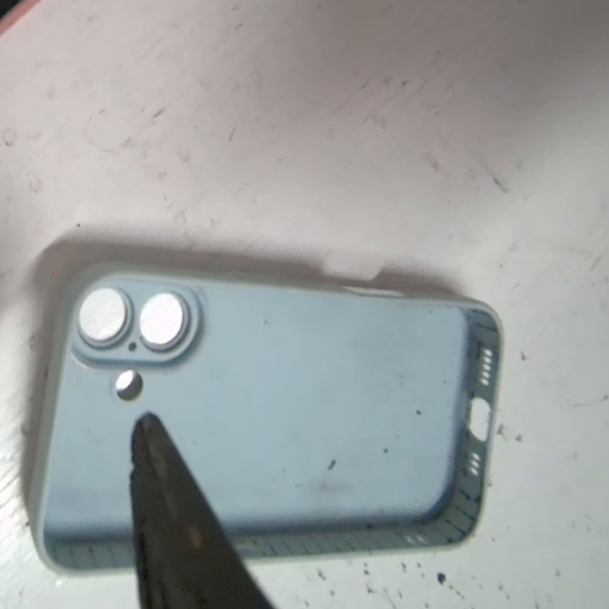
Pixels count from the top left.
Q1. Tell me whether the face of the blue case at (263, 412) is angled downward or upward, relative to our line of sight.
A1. Downward.

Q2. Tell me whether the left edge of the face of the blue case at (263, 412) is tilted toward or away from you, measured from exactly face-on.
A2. Toward me.

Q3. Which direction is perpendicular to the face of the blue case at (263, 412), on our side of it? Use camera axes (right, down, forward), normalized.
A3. x=0.64, y=0.24, z=-0.73

